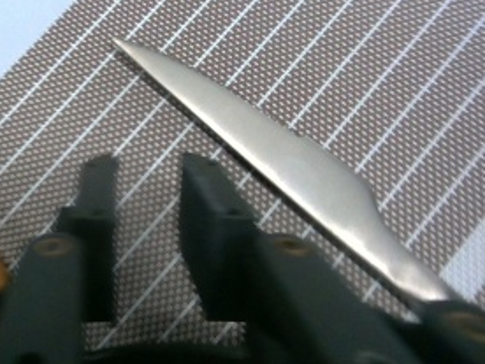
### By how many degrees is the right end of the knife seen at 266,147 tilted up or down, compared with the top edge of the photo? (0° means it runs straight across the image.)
39° down

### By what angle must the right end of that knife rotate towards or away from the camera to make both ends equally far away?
turn it 7° towards the camera

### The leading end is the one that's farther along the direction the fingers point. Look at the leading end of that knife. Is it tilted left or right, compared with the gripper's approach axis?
left

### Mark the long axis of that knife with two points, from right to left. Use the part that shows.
458,300 and 121,31

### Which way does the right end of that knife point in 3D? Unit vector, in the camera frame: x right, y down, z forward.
x=0.75, y=0.65, z=0.11

